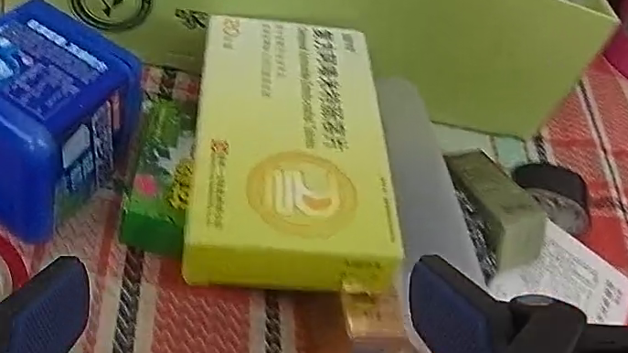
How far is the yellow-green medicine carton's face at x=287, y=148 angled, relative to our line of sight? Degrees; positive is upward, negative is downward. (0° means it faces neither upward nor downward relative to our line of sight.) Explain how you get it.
Normal (right, down, forward): x=0.18, y=-0.67, z=-0.72
Result: 45

